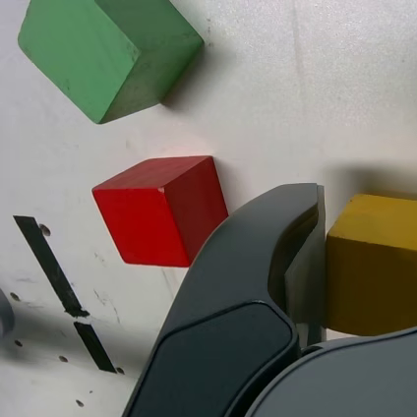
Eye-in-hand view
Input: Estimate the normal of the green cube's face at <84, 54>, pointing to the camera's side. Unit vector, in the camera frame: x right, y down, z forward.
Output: [-0.45, 0.44, -0.77]
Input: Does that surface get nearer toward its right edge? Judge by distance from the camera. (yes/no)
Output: yes
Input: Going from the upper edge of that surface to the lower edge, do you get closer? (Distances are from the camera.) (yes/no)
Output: no
